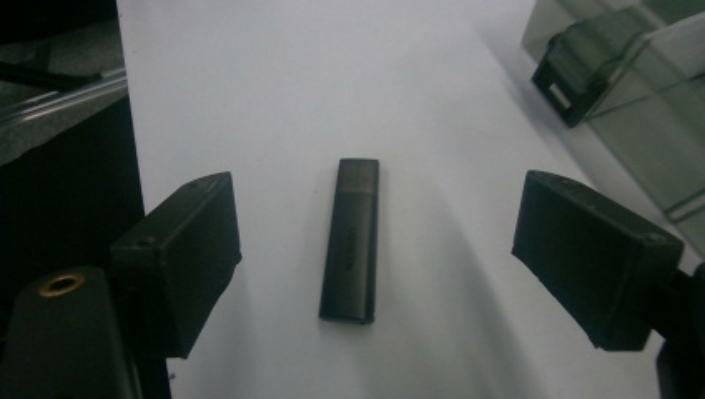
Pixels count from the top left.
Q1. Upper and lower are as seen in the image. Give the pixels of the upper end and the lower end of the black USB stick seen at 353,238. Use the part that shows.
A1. 361,158 and 344,322

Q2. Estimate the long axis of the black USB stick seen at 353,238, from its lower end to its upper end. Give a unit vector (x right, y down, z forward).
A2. [0.10, -0.90, 0.43]

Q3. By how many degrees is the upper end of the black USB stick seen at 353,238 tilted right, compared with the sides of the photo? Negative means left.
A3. 6

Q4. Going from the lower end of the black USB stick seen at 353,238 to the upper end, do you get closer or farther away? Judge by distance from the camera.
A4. Farther away.

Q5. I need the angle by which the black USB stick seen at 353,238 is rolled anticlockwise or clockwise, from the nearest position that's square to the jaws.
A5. 8 deg clockwise.

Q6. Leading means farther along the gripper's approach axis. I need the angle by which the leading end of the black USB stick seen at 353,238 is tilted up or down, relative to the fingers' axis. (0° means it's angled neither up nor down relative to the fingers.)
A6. 48 deg up.

